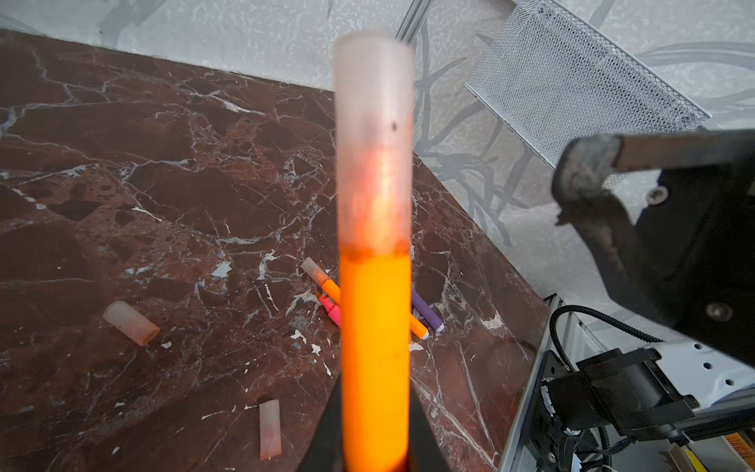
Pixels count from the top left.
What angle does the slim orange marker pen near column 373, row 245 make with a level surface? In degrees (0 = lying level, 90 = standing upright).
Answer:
44°
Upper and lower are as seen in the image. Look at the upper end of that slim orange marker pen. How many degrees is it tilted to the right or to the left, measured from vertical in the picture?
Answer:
0°
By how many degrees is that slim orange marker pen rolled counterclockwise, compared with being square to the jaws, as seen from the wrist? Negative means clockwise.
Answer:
0
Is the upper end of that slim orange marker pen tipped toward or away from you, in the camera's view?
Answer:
Toward
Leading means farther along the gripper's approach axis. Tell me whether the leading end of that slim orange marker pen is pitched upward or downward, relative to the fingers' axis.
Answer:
Up
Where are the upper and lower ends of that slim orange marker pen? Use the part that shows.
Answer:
column 374, row 32 and column 372, row 471
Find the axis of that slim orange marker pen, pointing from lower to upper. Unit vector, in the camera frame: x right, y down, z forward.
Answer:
x=0.01, y=-0.99, z=-0.16
